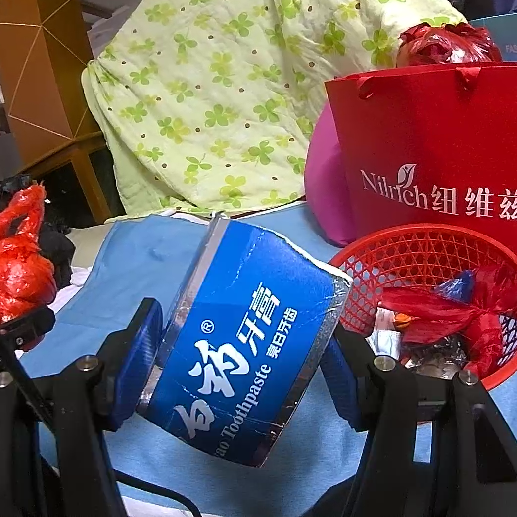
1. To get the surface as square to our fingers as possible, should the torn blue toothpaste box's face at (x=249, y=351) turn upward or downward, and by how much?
Turn it down by 29 degrees.
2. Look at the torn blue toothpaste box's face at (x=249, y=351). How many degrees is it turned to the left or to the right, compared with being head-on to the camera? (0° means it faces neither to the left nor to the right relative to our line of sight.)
Left by 4 degrees.
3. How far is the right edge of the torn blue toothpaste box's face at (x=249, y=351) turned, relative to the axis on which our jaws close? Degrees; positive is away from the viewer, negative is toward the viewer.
-8
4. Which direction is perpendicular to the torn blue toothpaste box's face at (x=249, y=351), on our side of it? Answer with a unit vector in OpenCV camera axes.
x=-0.04, y=-0.12, z=-0.99
